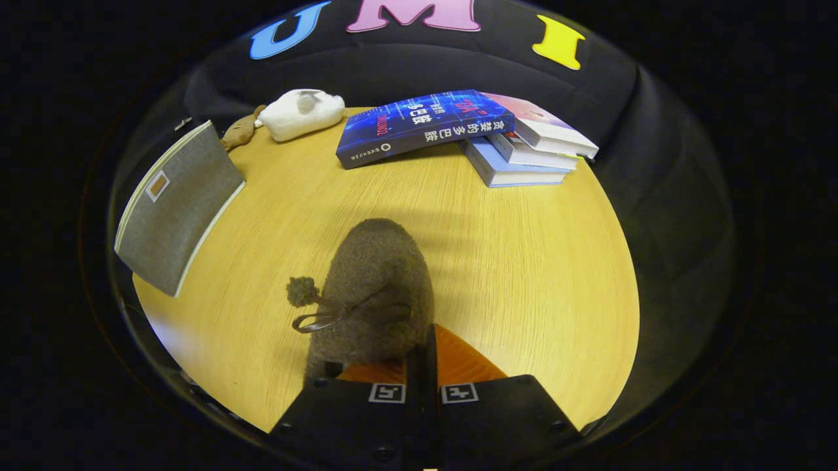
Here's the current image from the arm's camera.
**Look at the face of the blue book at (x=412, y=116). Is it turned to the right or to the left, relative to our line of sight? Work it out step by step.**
Normal (right, down, forward): x=-0.23, y=-0.47, z=-0.85
Result: left

